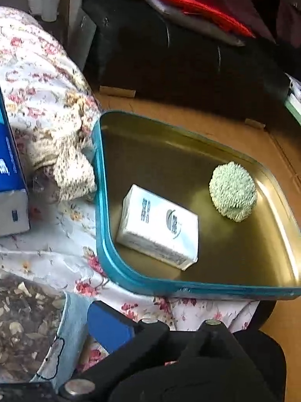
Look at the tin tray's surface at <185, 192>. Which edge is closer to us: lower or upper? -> The lower edge
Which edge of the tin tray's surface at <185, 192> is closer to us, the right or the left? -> The left edge
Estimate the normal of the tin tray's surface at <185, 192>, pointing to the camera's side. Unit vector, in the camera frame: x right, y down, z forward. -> x=0.46, y=-0.57, z=-0.68
